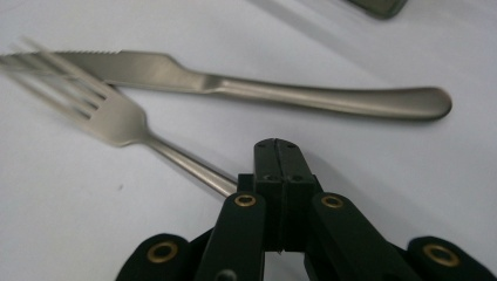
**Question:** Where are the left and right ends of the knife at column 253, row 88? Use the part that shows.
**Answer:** column 57, row 59 and column 448, row 116

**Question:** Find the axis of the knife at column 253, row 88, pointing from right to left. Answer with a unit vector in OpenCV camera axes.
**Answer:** x=-0.98, y=-0.17, z=0.12

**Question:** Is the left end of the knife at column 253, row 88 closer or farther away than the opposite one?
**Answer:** farther away

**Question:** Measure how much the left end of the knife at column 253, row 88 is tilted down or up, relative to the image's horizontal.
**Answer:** up by 8 degrees

